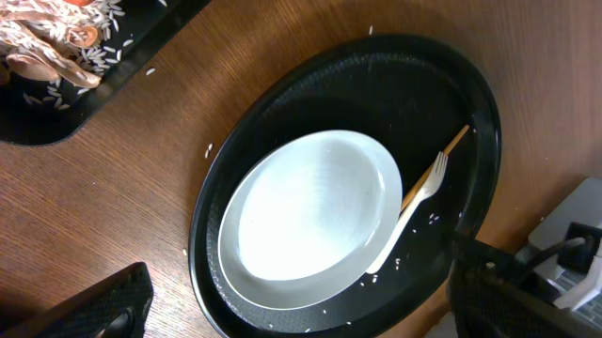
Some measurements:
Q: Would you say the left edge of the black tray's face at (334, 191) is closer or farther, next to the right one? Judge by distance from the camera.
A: closer
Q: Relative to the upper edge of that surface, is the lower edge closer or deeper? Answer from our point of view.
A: deeper
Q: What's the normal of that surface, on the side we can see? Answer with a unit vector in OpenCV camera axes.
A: x=0.41, y=0.36, z=-0.84
